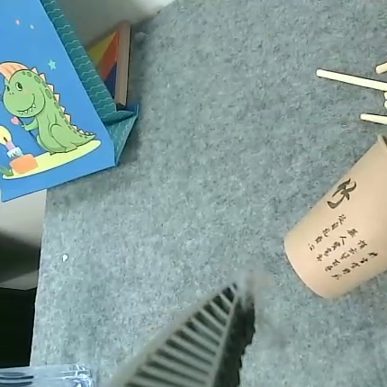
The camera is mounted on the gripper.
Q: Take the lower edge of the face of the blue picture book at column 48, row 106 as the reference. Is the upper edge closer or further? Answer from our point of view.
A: closer
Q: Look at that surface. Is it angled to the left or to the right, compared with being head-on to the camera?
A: to the left
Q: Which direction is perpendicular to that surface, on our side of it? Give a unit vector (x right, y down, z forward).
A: x=-0.39, y=0.38, z=-0.84
